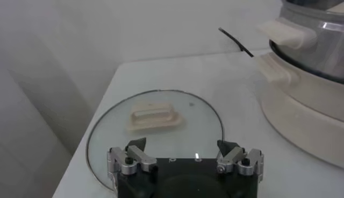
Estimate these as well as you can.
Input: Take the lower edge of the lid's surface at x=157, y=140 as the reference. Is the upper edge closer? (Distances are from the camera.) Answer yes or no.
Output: no
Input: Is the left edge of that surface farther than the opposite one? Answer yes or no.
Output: yes
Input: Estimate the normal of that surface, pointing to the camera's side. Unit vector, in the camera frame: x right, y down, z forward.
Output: (-0.08, -0.76, -0.64)
